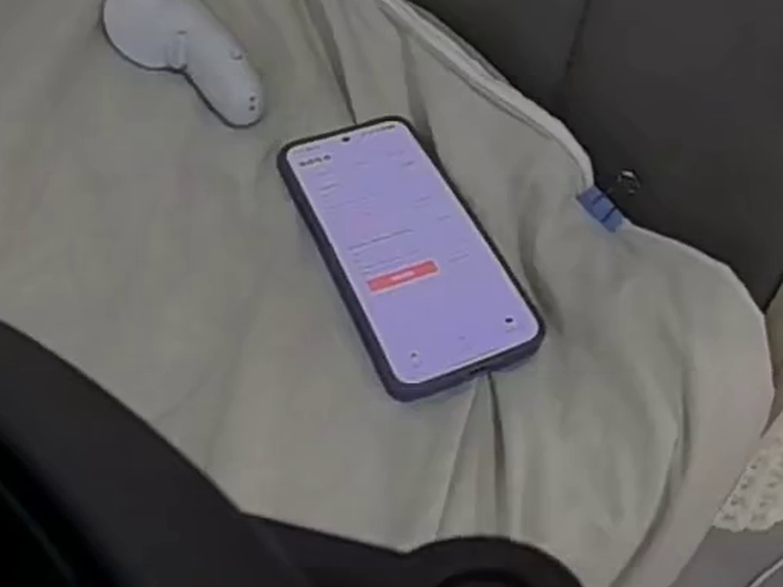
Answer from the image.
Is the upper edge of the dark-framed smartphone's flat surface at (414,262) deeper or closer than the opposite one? deeper
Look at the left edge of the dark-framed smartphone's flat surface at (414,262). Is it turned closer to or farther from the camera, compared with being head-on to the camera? closer to the camera
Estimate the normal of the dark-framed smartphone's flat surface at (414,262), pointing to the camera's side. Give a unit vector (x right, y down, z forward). (0.16, -0.62, -0.77)
